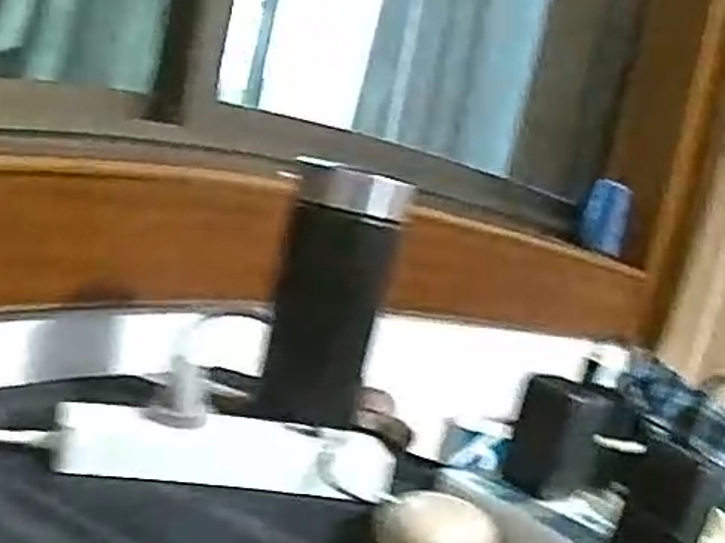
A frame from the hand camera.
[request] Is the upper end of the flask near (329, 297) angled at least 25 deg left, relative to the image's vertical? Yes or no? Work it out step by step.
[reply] Ends: upper (360, 170); lower (299, 425)
Result: no
